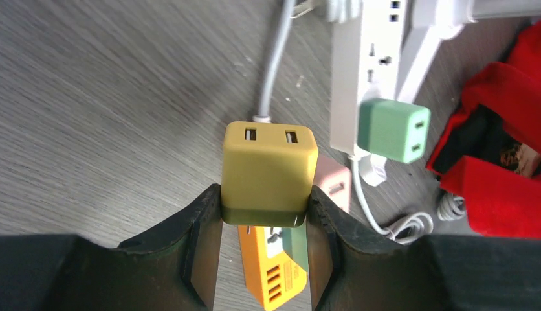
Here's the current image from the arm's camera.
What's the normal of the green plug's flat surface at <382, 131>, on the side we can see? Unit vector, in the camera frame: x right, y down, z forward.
x=-0.83, y=0.24, z=-0.50

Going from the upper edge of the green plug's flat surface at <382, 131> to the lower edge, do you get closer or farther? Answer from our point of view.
farther

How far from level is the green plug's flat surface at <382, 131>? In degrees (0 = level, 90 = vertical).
90 deg

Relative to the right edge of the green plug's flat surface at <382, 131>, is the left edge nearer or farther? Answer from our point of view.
farther

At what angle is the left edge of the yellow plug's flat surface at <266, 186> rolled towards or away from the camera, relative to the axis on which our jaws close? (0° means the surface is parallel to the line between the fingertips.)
0 deg

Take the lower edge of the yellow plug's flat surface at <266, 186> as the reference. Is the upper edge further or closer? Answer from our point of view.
closer

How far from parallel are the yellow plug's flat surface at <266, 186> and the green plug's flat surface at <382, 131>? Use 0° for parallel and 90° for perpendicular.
57 deg

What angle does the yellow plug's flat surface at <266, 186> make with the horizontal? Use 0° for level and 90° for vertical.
33 deg

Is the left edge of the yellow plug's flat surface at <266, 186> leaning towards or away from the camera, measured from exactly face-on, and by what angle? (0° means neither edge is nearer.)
0 deg

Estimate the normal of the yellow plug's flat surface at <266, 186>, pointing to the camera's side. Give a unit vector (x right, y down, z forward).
x=0.02, y=0.49, z=-0.87

